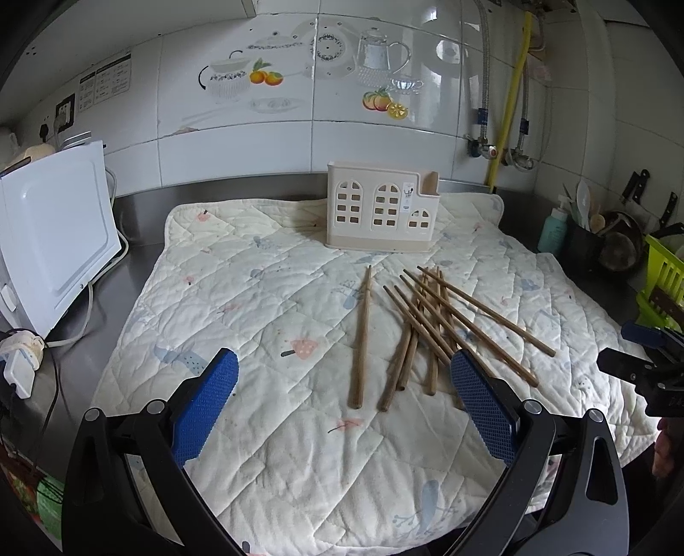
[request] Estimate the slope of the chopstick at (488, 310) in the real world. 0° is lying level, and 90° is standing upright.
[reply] 2 deg.
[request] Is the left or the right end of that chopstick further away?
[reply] Left.
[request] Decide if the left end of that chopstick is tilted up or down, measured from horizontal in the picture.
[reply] Up.
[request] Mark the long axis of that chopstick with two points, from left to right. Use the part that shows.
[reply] (417, 267) and (554, 355)
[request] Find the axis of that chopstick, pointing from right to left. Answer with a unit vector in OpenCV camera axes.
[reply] (-0.60, -0.47, 0.65)
